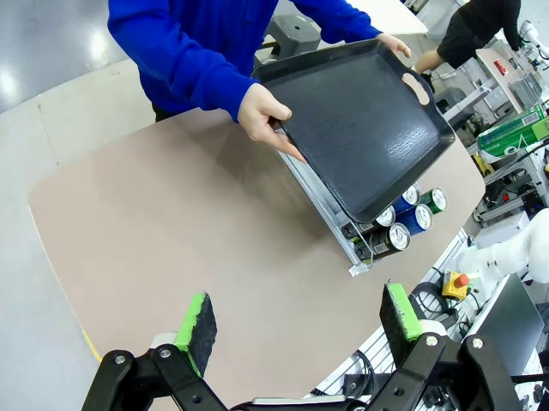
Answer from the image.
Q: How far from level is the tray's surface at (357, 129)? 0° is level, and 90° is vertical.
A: 4 degrees.
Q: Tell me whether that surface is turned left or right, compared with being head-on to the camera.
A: Right.
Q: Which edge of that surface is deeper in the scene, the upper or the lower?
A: Upper.
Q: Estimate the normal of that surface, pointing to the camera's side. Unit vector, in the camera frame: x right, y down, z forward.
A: x=0.33, y=-0.28, z=-0.90
